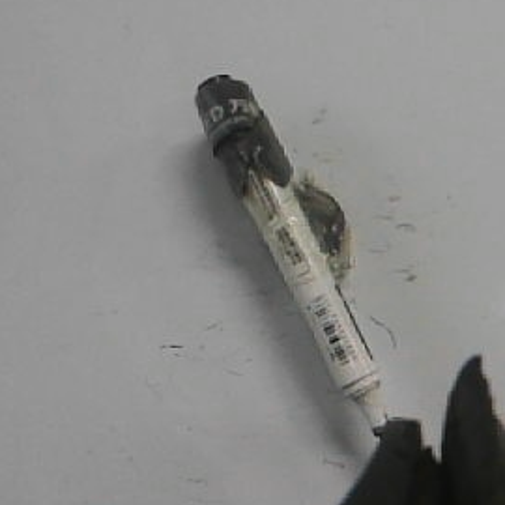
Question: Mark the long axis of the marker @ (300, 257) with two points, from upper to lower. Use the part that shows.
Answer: (216, 76) and (381, 431)

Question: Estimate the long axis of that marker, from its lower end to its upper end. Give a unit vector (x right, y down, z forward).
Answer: x=-0.41, y=-0.90, z=0.12

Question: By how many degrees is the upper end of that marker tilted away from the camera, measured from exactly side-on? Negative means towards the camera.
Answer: 6

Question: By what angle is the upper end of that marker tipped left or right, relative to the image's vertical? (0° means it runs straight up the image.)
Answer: Left by 25 degrees

